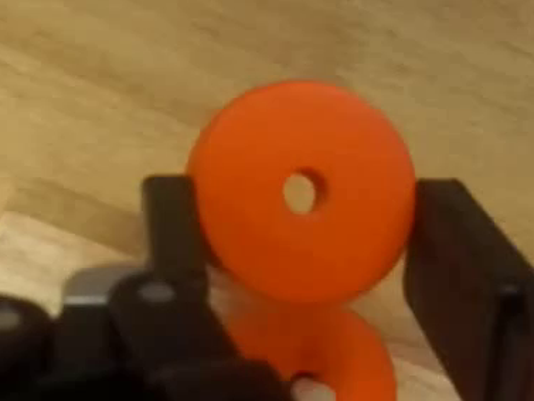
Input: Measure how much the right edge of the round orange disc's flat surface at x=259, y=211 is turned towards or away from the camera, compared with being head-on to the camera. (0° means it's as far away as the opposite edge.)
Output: Away by 7 deg.
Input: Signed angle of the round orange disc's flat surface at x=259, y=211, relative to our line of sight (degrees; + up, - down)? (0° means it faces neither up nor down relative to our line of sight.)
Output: 6
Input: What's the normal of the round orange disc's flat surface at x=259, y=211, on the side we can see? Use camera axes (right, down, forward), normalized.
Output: (0.13, -0.11, -0.99)
